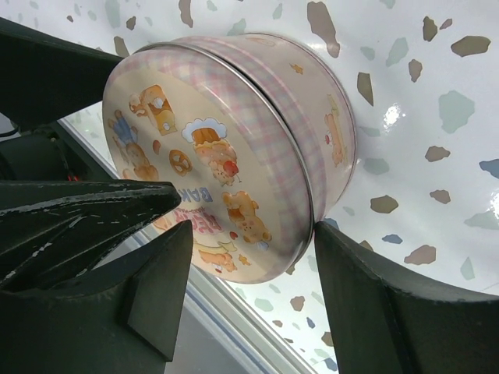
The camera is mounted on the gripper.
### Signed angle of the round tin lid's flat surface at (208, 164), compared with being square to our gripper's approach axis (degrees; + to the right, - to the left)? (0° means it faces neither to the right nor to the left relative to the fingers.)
-35

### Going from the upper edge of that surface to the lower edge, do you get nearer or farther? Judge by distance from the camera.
Farther.

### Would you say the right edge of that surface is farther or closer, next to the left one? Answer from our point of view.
Closer.

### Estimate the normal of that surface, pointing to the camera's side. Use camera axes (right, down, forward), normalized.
x=-0.57, y=0.48, z=-0.67

